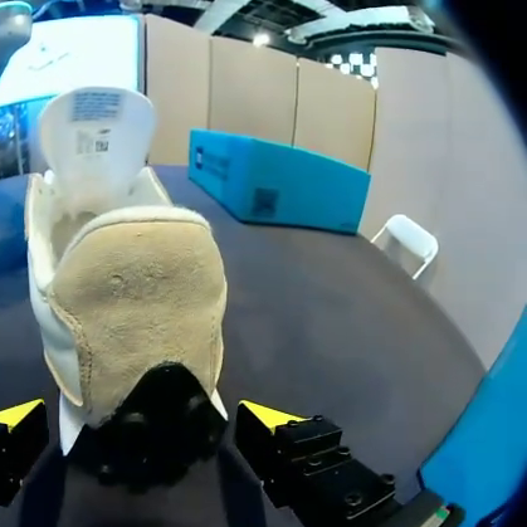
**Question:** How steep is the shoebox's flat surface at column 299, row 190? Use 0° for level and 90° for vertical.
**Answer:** 89°

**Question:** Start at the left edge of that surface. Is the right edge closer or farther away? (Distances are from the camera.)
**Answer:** farther away

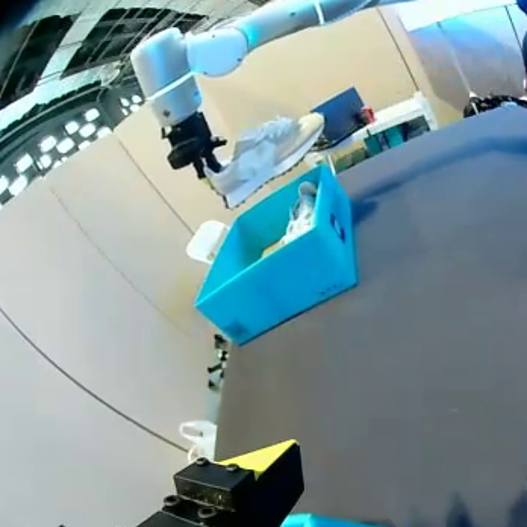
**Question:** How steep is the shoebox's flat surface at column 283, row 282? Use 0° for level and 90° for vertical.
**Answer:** 88°

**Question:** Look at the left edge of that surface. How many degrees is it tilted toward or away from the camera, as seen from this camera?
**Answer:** 5° away

